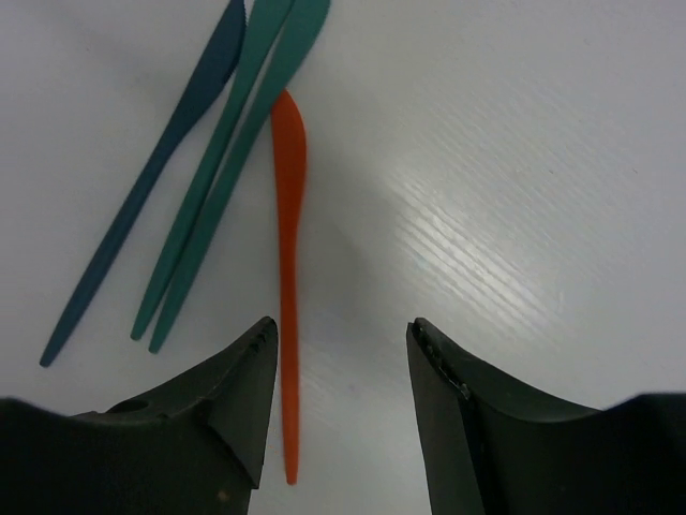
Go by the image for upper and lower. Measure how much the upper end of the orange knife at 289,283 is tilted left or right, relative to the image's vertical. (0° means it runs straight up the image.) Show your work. Ends: upper 288,90; lower 291,484
Result: left by 1°
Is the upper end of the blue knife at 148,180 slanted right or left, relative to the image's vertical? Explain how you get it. Ends: upper 249,6; lower 42,365
Result: right
